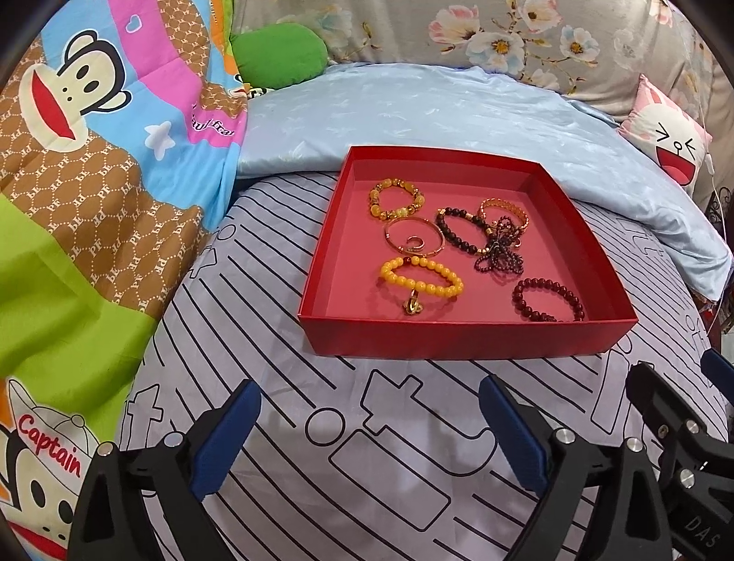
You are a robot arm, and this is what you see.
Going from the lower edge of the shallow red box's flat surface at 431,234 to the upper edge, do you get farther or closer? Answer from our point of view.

farther

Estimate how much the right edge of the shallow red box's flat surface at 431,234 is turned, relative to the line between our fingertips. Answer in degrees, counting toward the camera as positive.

4

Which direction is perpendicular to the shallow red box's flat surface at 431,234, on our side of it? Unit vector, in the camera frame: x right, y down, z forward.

x=-0.06, y=-0.64, z=-0.76

